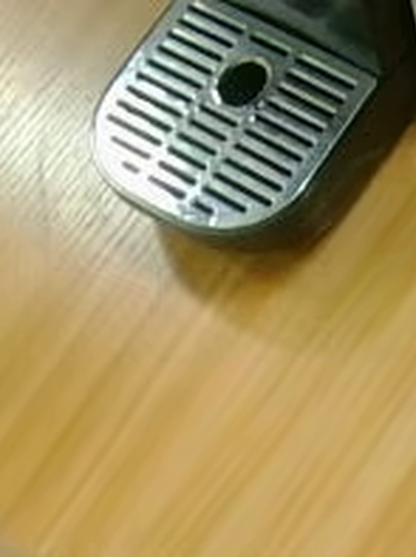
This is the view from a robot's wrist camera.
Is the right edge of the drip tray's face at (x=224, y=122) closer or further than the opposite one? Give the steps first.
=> Normal (right, down, forward): [-0.38, -0.55, -0.75]
Result: Closer.
